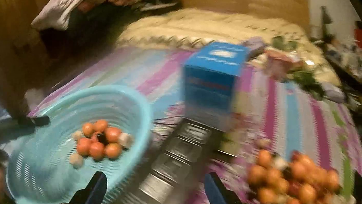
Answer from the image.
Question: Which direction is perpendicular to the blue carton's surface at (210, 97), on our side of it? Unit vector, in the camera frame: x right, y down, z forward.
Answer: (-0.43, 0.50, -0.75)

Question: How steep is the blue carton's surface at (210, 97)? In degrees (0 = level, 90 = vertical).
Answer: 86 deg

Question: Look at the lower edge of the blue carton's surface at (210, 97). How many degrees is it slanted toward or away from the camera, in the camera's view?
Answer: Away from the camera by 29 deg

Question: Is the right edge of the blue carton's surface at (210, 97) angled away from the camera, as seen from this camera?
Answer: No

